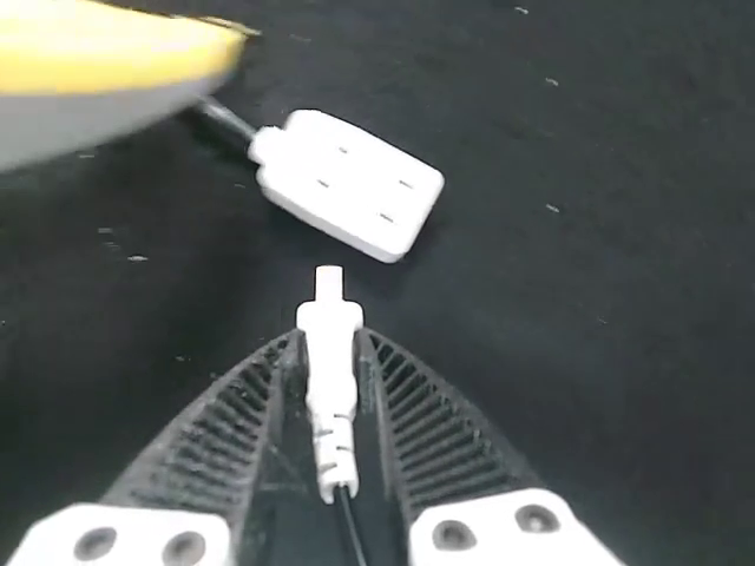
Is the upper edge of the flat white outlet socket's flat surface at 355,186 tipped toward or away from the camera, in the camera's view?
away
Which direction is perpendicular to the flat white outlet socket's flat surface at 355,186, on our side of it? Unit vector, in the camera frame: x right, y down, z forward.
[0.04, -0.11, -0.99]
